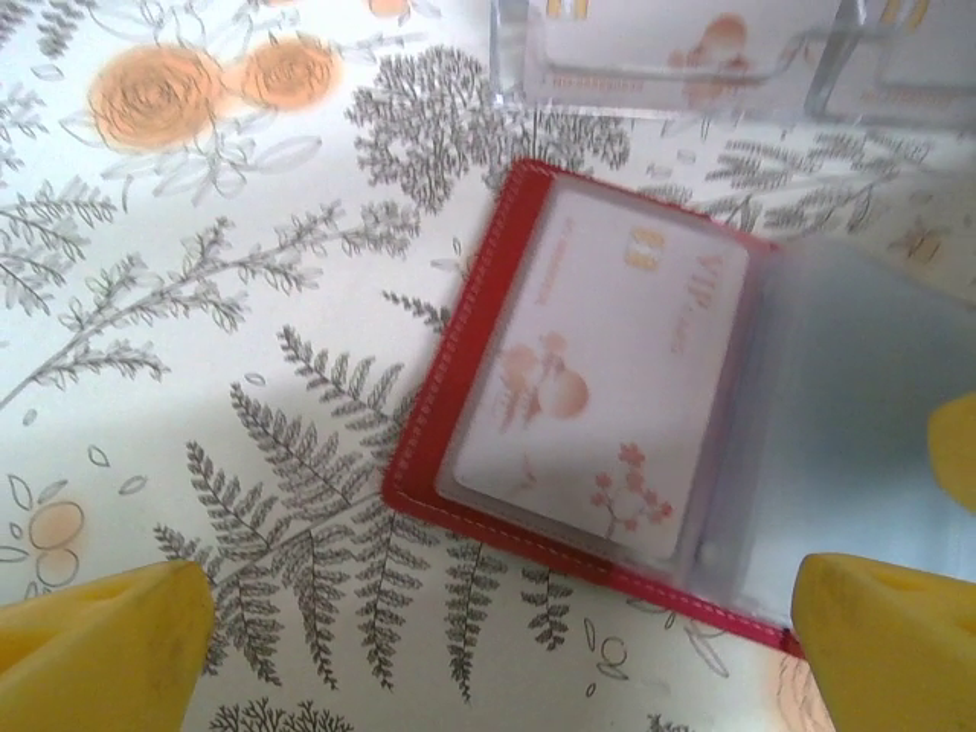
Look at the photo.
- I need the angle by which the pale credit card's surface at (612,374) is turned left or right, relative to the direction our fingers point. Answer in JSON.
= {"direction": "right", "degrees": 2}
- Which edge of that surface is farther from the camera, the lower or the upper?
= upper
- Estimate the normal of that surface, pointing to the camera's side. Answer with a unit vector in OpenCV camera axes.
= (0.00, -0.31, -0.95)
